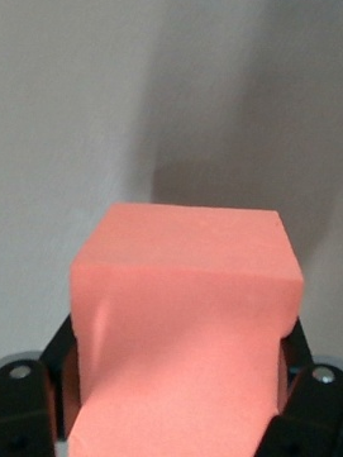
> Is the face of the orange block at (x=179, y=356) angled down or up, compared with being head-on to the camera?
down
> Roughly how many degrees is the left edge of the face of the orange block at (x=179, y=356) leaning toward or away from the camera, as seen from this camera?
2 deg toward
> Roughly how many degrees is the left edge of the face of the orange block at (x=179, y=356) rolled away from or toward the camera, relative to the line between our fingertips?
5 deg toward
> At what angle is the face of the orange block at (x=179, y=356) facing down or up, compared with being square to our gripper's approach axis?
9 deg down
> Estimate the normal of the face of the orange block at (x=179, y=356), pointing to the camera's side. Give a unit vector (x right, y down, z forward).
x=0.01, y=0.37, z=-0.93
